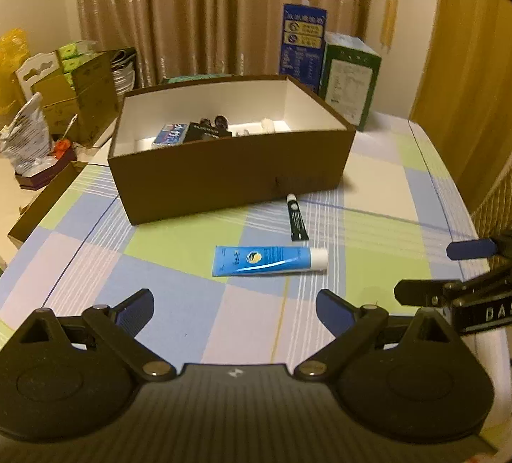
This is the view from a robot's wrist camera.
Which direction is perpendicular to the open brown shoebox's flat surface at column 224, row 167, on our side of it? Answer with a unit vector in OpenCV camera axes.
x=0.30, y=0.75, z=-0.59
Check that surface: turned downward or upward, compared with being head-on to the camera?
Downward
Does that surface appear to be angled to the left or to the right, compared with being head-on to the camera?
To the right
